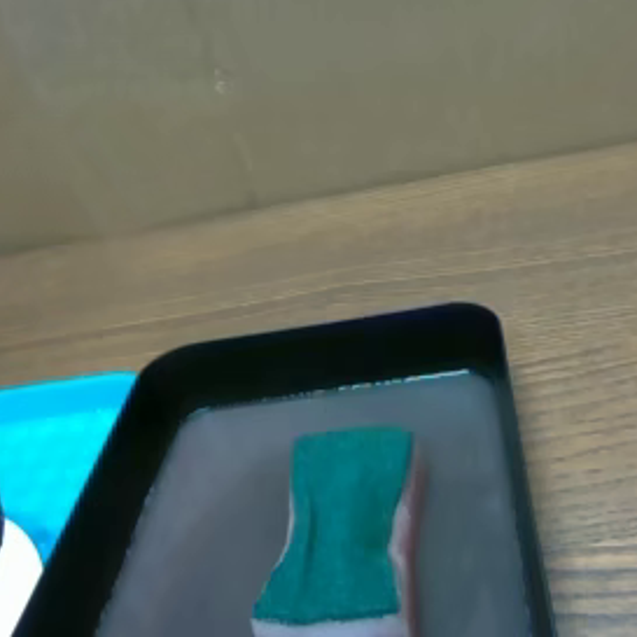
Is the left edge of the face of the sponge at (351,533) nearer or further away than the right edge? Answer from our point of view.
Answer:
further away
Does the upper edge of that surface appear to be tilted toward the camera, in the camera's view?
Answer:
no
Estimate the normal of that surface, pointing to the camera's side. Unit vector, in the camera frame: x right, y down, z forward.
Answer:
[-0.23, -0.80, -0.55]
